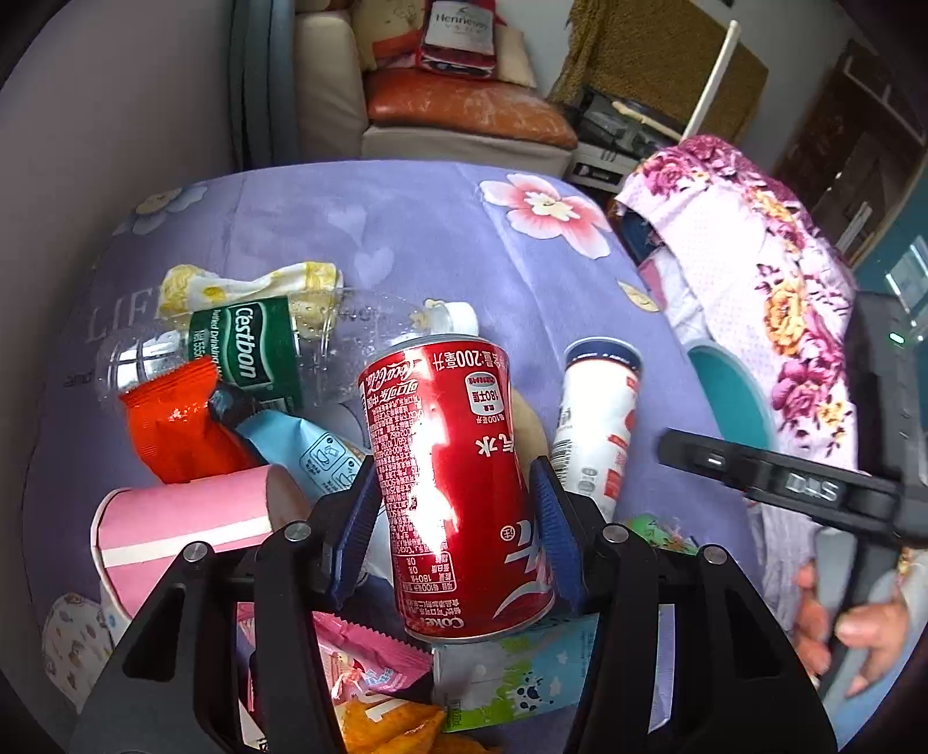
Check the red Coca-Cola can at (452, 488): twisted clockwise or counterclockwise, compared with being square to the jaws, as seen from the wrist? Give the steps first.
Ends: upper (428, 334); lower (478, 640)
Axis, lower to upper (right, down, forward): x=-0.17, y=-0.94, z=0.31
Fingers: x=-0.04, y=-0.26, z=0.96
Result: CCW
